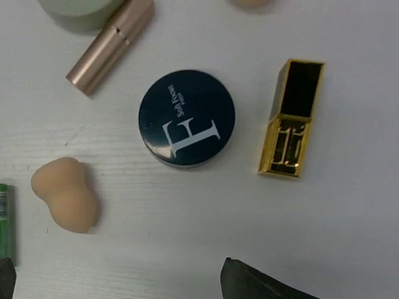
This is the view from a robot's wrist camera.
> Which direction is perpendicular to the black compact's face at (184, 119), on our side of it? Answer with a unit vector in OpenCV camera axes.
[0.04, -0.13, -0.99]
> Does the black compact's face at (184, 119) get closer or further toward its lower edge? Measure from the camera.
closer
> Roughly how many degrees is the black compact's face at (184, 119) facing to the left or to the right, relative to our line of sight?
0°
